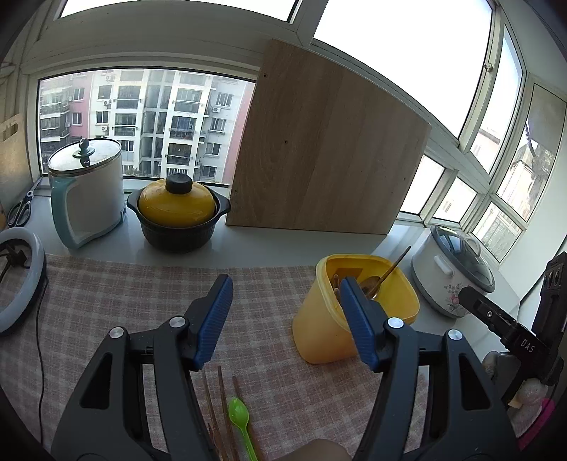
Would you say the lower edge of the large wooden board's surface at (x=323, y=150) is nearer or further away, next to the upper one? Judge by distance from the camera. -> further away
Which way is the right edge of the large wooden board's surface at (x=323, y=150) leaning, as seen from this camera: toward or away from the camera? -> away from the camera
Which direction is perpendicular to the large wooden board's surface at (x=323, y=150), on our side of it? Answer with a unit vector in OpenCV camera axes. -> [0.33, 0.54, -0.78]
